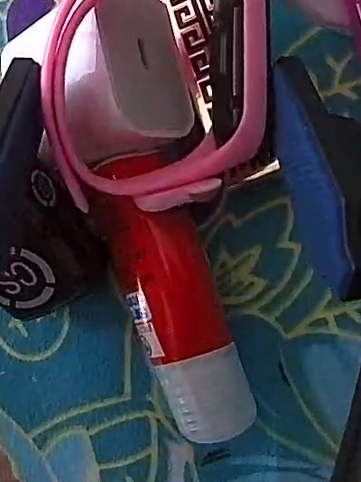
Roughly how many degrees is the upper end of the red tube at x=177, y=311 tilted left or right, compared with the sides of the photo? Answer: Left by 22°
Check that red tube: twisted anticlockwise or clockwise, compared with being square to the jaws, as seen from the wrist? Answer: Anticlockwise
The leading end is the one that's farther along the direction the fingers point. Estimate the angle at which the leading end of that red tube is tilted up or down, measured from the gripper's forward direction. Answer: Up by 42°
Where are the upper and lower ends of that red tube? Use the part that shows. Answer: x=126, y=180 and x=233, y=437
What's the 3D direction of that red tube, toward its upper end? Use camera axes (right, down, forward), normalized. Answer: (-0.36, -0.93, -0.01)
